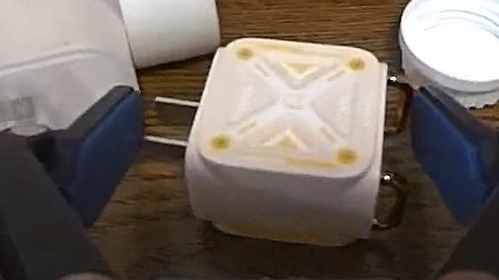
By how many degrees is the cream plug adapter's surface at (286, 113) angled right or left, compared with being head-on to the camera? 0 degrees
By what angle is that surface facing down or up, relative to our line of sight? 37 degrees up
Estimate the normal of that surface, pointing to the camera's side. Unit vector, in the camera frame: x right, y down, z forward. (-0.05, -0.57, -0.82)
